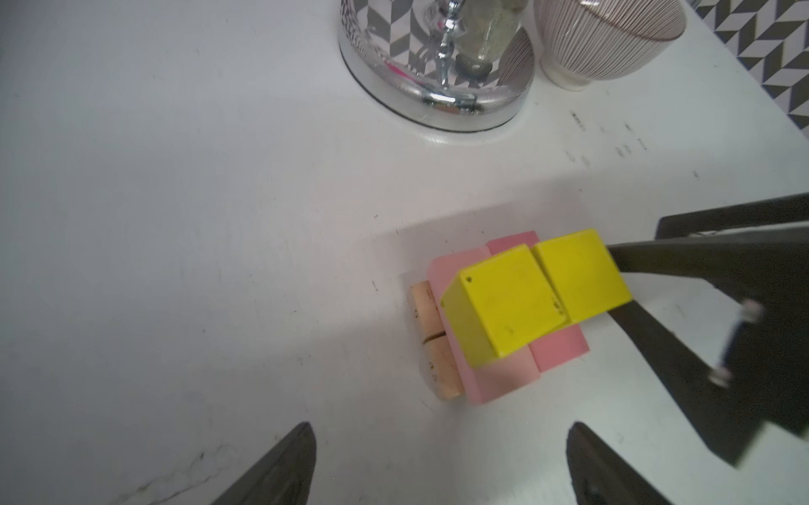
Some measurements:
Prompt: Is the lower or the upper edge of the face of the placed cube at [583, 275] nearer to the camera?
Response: the lower edge

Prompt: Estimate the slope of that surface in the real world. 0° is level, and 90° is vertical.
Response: 2°

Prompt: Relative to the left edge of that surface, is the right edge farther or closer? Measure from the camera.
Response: farther

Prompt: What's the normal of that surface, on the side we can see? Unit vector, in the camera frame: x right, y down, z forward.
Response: [0.10, -0.43, -0.90]

